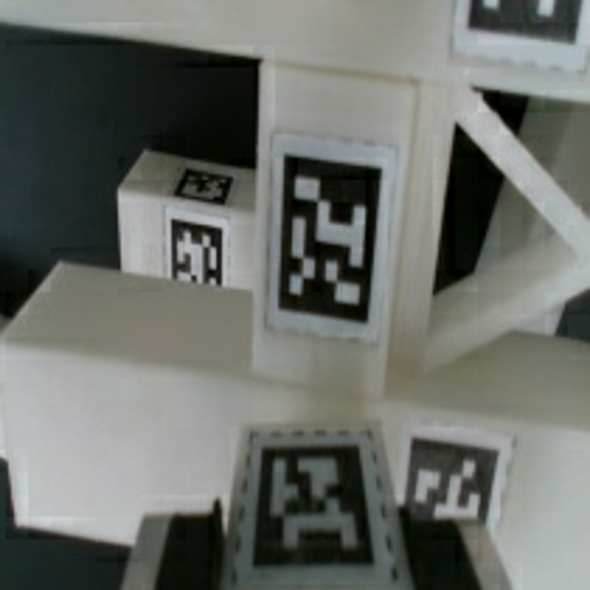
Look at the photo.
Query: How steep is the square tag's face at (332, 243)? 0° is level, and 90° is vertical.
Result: 2 deg.
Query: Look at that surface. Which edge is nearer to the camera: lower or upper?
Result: The upper edge.
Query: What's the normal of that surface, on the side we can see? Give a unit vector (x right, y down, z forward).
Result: [-0.02, 0.38, -0.93]
